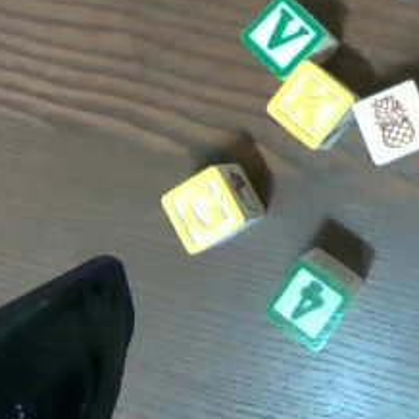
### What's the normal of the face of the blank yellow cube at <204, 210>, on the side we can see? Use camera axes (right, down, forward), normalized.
(-0.39, 0.09, -0.92)

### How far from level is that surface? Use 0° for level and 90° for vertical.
1 deg.

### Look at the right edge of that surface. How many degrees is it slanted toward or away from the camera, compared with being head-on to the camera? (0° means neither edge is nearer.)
23 deg toward.

